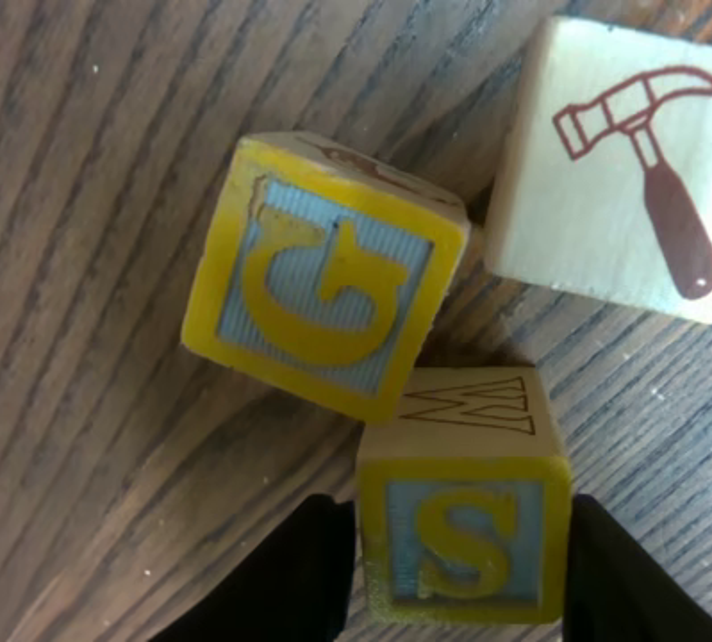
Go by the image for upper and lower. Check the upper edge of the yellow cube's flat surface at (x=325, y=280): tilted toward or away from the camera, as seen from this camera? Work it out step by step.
Normal (right, down, forward): x=-0.18, y=0.31, z=-0.93
Result: toward
